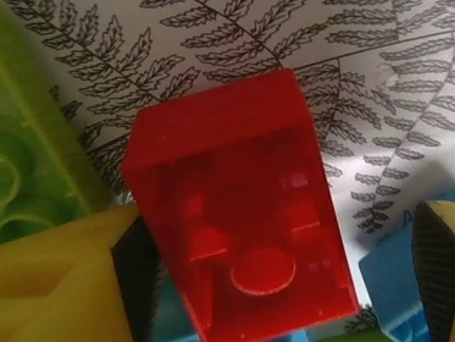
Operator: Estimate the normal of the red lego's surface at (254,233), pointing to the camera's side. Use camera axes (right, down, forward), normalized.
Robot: (0.08, 0.55, -0.83)
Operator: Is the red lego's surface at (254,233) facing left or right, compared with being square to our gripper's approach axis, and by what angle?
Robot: 11° right
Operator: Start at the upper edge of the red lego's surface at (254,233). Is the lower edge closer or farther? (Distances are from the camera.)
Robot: farther
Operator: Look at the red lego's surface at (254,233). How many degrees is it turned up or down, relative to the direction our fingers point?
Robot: 6° up
